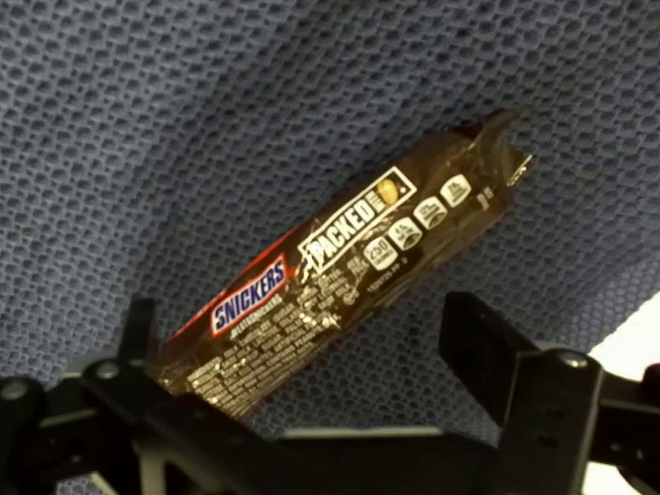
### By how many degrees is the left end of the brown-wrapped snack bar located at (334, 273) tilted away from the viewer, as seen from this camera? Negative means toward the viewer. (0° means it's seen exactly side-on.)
7

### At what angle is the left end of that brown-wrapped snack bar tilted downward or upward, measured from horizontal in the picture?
Down by 38°

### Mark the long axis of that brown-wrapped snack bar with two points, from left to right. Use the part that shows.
(169, 401) and (523, 125)

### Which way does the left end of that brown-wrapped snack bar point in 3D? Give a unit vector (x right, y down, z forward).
(-0.77, 0.63, 0.08)

